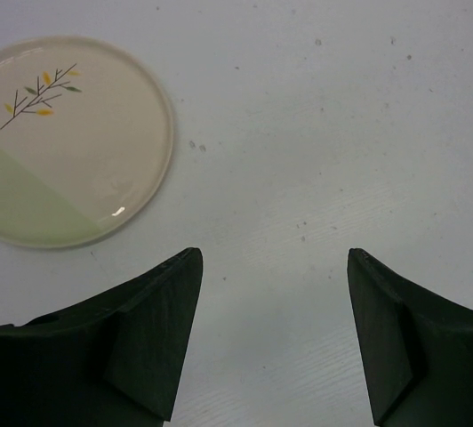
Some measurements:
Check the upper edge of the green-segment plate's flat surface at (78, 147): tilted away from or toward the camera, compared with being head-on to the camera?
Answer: Away from the camera.
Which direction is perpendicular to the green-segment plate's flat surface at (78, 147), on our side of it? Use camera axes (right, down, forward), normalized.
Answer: x=0.01, y=-0.17, z=-0.99
